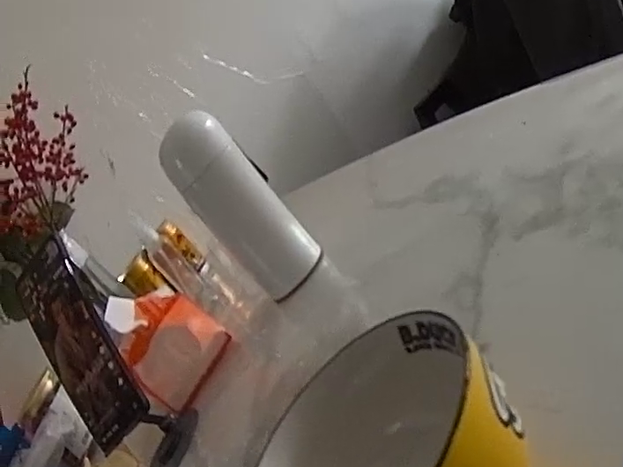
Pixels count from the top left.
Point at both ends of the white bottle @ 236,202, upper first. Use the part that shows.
172,124 and 306,277
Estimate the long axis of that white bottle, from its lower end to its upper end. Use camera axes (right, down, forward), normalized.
(-0.68, -0.69, -0.23)
